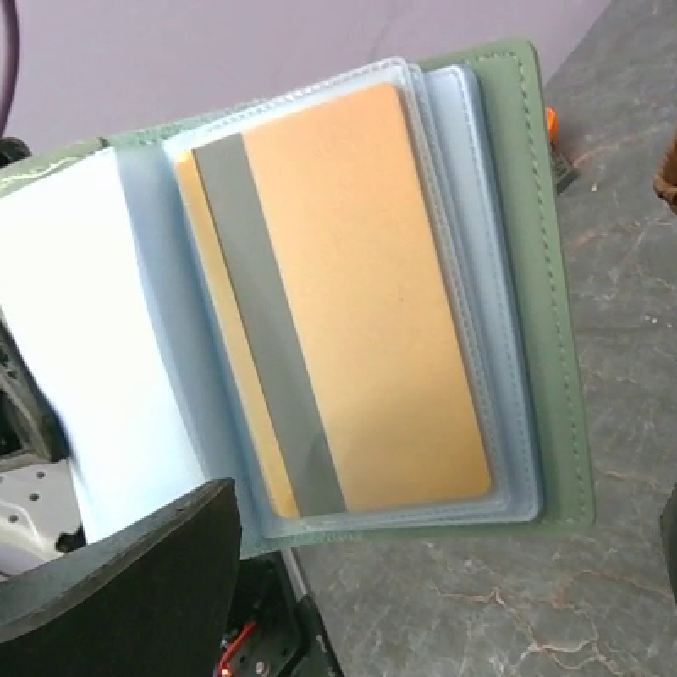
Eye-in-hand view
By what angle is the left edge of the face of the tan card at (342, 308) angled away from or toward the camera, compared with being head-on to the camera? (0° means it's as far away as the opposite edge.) 29° away
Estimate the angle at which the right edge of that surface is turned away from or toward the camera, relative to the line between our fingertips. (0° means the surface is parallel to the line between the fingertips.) 20° toward
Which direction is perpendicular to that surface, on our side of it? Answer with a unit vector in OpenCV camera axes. [-0.49, 0.20, -0.85]
